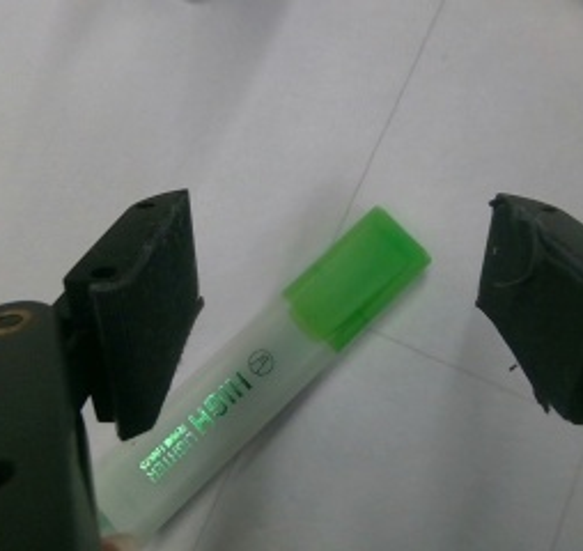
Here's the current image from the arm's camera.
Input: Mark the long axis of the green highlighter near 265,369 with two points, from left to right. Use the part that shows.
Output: 100,529 and 407,230
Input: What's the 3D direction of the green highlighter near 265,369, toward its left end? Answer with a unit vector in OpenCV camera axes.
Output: x=-0.72, y=0.69, z=-0.08
